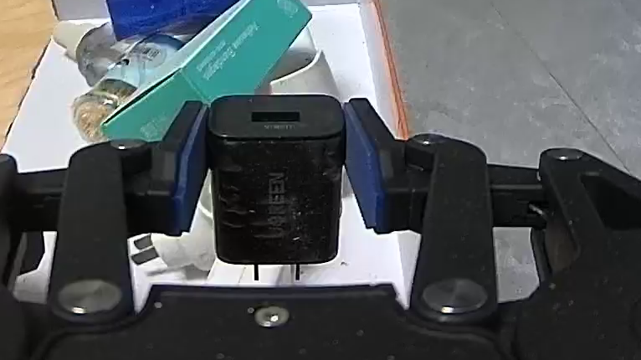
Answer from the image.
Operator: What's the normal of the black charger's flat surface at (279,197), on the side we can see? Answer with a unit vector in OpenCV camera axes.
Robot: x=0.09, y=0.46, z=-0.88
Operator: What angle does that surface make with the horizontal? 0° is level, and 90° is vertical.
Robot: 66°
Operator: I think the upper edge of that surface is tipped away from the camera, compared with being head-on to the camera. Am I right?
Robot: Nope
